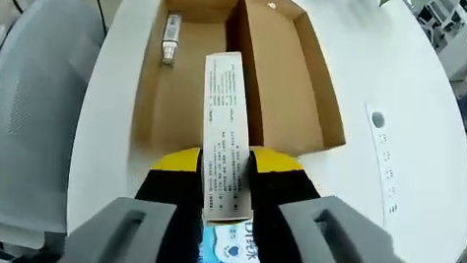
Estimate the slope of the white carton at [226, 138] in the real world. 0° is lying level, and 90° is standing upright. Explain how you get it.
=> Ends: upper [225, 52]; lower [227, 222]
Axis, lower to upper (right, down, forward): [-0.02, -0.99, 0.16]
Up: [0.15, -0.27, -0.95]
Result: 7 deg.
